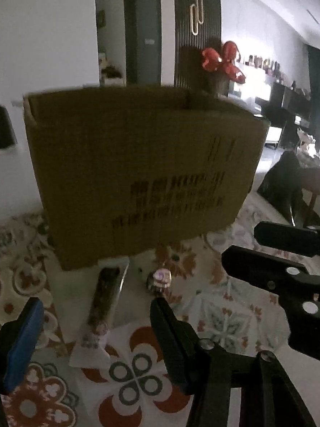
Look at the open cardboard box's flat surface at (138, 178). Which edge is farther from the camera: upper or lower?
the lower edge
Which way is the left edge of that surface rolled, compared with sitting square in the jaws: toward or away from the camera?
toward the camera
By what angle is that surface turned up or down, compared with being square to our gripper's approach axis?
down by 33°
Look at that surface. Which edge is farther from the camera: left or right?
the right edge
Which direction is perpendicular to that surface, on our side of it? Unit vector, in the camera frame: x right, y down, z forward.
[0.46, 0.63, -0.63]
